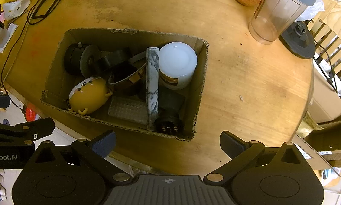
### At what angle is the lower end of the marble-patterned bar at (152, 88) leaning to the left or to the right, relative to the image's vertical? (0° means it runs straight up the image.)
To the right by 1°.

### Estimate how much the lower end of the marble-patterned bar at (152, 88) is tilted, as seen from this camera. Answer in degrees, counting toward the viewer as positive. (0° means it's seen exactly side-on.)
-21

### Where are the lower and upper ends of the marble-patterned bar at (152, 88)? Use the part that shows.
(153, 129) and (152, 47)

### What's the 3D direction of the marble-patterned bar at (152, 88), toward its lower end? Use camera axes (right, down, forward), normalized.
x=-0.03, y=0.91, z=0.41

